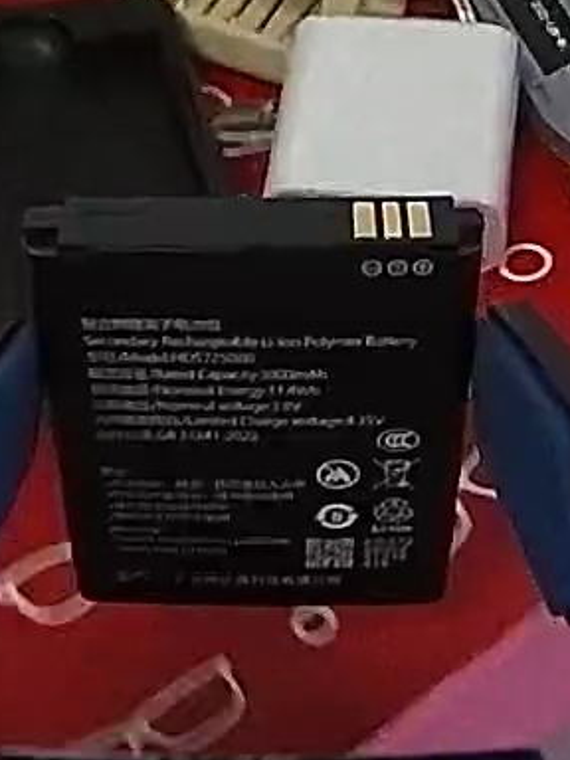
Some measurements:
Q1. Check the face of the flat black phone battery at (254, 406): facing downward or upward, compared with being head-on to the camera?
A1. Down.

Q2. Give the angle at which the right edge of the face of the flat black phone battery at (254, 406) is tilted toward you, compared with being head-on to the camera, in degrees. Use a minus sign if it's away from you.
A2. 2

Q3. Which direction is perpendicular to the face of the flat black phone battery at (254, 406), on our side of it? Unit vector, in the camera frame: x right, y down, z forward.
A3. (-0.01, 0.53, -0.85)

